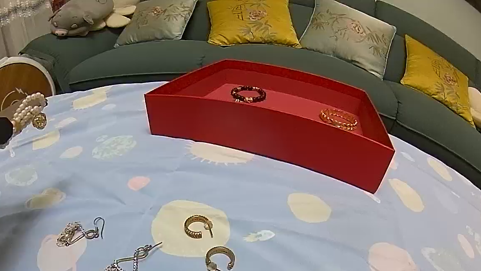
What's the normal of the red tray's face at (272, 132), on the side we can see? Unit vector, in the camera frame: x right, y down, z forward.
(-0.31, 0.43, -0.85)
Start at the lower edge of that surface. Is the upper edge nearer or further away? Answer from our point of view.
nearer
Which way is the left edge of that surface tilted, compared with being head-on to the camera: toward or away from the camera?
away
